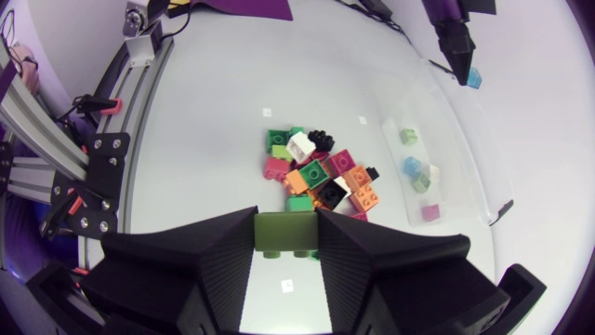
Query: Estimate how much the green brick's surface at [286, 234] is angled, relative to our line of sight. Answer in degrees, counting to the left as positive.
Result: 5
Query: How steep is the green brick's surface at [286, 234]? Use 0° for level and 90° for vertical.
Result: 28°.
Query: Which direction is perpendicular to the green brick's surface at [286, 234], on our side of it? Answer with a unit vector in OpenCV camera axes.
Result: (-0.03, -0.02, -1.00)
